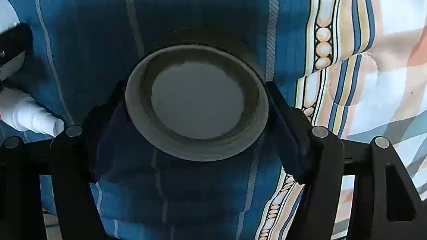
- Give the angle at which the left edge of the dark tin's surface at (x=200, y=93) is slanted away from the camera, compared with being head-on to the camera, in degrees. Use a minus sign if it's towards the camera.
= 5
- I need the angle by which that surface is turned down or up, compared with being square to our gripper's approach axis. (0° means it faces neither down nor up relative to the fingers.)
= 5° up
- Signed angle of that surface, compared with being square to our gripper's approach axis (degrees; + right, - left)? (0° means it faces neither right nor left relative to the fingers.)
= -6
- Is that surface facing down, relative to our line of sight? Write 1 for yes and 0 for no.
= 1
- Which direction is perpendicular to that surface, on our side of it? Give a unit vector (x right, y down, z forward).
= x=-0.03, y=0.56, z=-0.83
